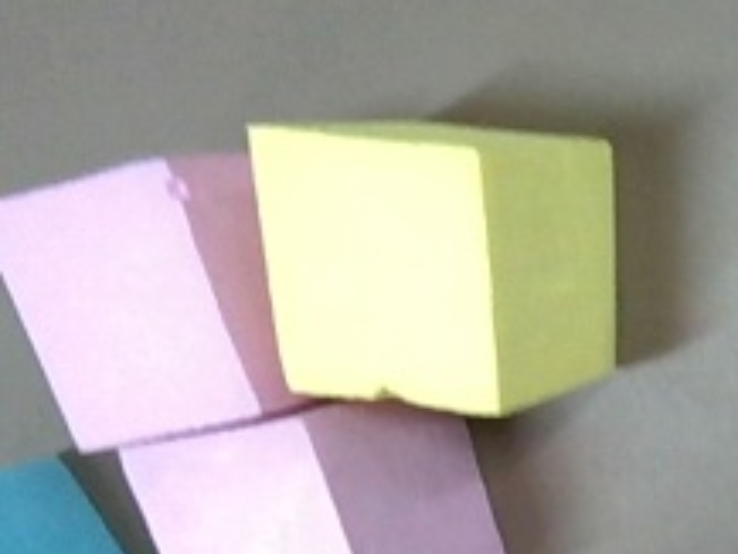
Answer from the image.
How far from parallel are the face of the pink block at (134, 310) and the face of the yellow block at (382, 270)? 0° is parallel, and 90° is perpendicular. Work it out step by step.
Normal (right, down, forward): (-0.61, 0.15, -0.78)
Other normal: (-0.61, 0.16, -0.78)
Result: 1°
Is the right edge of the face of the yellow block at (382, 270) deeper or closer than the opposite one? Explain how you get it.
Normal (right, down, forward): (-0.61, 0.16, -0.78)
Result: closer
